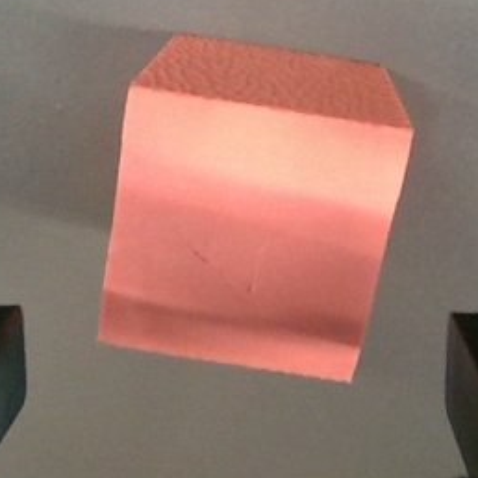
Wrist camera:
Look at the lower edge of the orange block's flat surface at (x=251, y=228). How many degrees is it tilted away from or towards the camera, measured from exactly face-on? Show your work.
Normal (right, down, forward): [-0.07, 0.43, -0.90]
Result: away by 25°
